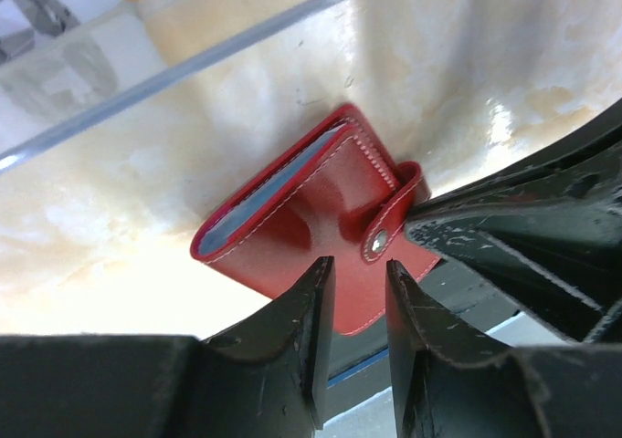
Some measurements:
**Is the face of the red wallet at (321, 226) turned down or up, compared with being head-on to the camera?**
Down

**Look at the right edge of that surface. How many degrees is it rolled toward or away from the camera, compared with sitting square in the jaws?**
Away from the camera by 26°

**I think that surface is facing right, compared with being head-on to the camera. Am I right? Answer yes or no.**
Yes

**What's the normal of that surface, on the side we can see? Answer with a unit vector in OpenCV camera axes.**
(0.35, 0.56, -0.75)

